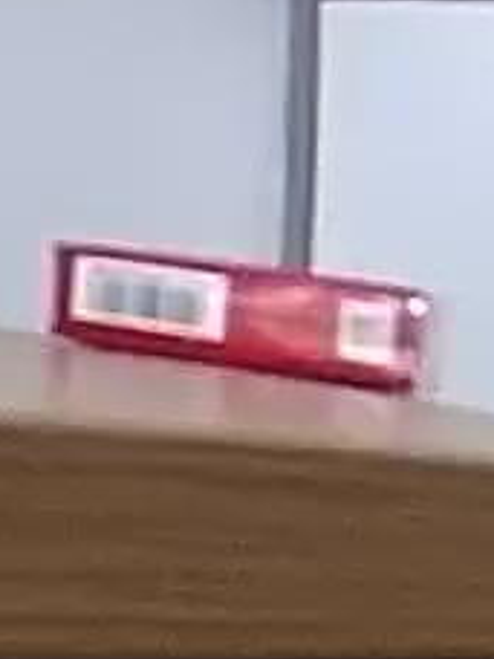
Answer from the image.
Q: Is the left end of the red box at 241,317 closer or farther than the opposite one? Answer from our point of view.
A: farther
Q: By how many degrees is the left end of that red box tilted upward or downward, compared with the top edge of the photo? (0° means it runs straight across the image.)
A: up by 8 deg
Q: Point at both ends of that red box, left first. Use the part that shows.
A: 52,291 and 428,346
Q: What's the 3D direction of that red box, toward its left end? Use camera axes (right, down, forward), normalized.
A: x=-0.97, y=-0.11, z=0.22
